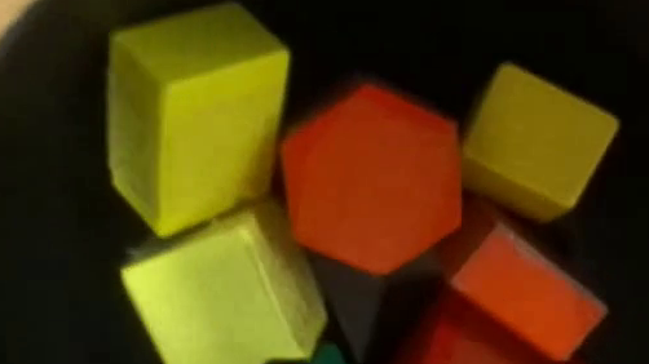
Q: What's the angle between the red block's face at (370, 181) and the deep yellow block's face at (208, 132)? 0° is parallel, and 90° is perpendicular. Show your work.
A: Normal (right, down, forward): x=0.06, y=0.32, z=-0.95
Other normal: x=0.59, y=0.56, z=-0.58
Result: 40°
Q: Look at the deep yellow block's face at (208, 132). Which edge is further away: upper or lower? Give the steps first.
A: Normal (right, down, forward): x=0.59, y=0.56, z=-0.58
Result: the lower edge
